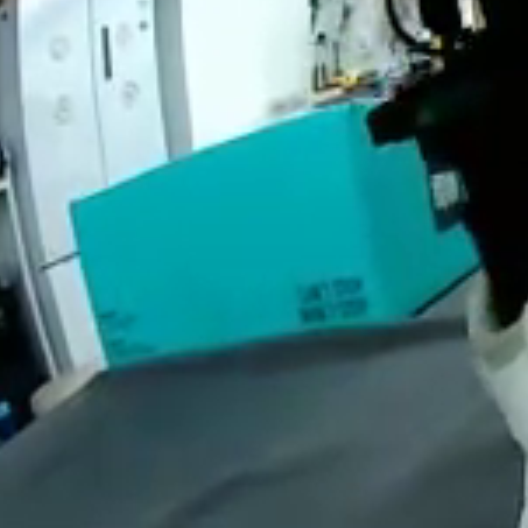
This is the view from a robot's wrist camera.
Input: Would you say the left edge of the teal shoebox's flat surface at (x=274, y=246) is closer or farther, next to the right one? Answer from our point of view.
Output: farther
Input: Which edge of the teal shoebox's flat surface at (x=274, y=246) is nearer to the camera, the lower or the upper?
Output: upper
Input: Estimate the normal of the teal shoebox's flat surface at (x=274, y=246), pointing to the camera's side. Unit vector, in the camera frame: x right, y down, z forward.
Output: (-0.60, 0.26, -0.76)
